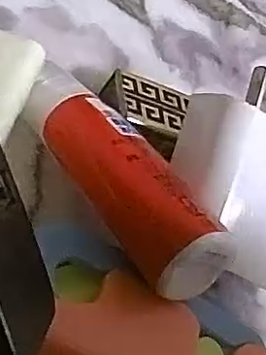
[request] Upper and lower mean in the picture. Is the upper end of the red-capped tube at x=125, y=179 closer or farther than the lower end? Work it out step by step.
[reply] Ends: upper x=35, y=76; lower x=206, y=290
Axis, lower to upper (right, down, forward): (-0.53, -0.66, 0.53)
Result: Farther.
